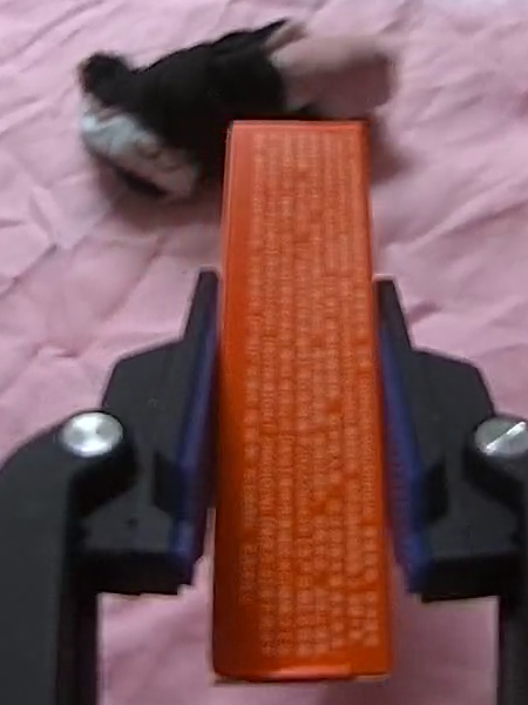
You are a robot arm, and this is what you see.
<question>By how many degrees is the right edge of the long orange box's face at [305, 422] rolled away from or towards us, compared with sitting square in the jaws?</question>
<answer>Away from us by 1 degree</answer>
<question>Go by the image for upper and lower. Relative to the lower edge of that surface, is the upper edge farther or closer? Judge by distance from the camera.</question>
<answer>Farther</answer>
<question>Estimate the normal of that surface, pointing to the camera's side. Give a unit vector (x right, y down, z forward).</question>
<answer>x=-0.02, y=-0.33, z=-0.94</answer>
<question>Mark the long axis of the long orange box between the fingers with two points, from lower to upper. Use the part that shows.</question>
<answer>[305, 681] and [296, 122]</answer>
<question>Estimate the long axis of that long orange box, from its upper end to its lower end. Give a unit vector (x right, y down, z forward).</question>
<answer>x=-0.01, y=0.95, z=-0.33</answer>
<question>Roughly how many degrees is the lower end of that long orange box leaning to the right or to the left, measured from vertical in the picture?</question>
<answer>To the right by 1 degree</answer>
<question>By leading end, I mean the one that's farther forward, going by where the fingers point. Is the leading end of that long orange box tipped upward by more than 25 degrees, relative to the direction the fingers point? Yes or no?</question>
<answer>Yes</answer>
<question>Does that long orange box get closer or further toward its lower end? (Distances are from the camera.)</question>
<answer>Closer</answer>
